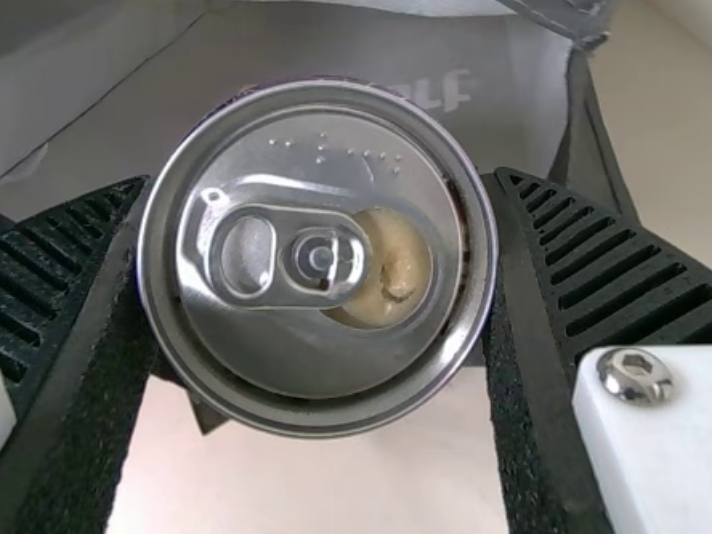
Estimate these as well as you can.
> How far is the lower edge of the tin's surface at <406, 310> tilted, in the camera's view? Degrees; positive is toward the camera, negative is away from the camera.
-6
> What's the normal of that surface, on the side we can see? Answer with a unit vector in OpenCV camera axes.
[0.00, 0.03, -1.00]
